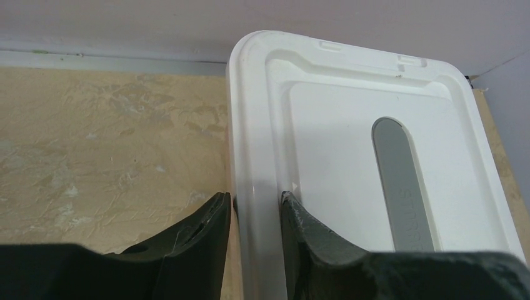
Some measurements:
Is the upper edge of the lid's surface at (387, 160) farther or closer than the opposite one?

farther

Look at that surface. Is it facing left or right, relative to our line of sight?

right

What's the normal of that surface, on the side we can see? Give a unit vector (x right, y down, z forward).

x=0.30, y=-0.32, z=-0.90

